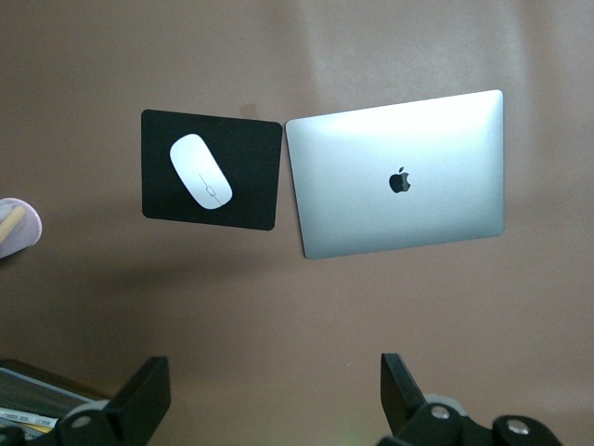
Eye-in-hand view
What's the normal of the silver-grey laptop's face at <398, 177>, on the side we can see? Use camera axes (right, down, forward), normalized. x=-0.03, y=0.25, z=-0.97
